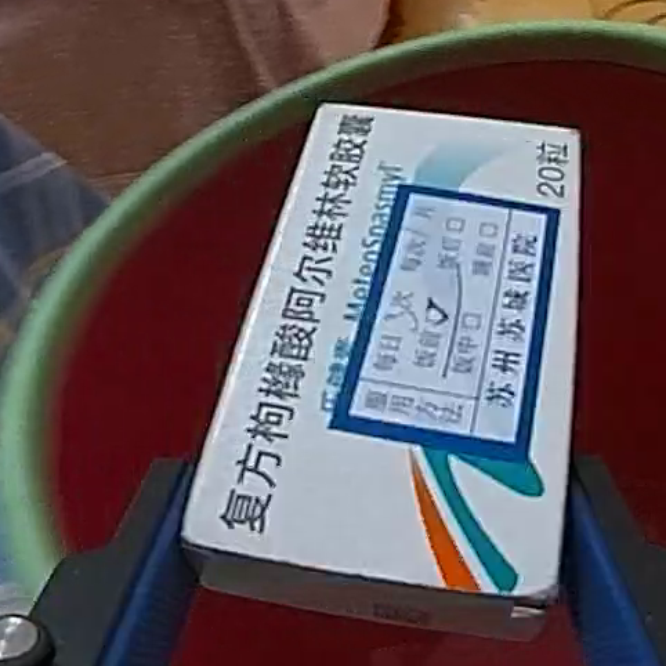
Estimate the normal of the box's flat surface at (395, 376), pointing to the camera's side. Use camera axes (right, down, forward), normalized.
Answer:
x=-0.08, y=-0.56, z=-0.83
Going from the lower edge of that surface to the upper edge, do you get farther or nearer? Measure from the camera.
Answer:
Farther.
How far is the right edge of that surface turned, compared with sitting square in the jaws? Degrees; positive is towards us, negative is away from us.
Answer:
2
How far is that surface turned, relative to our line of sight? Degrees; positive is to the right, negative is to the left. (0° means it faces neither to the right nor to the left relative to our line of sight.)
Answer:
-1
